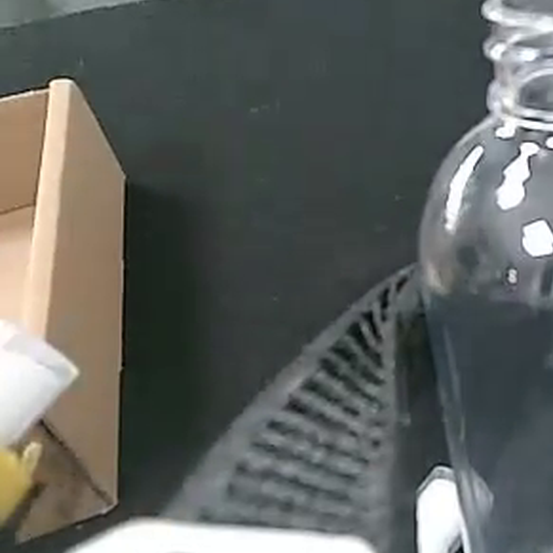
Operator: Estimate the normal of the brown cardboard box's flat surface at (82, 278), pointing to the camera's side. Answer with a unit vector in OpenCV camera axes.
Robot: [0.94, -0.29, -0.15]
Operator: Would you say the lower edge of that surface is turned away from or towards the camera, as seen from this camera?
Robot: towards
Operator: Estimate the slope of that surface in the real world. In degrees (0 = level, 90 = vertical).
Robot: 89 degrees
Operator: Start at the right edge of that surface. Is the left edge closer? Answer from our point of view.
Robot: yes
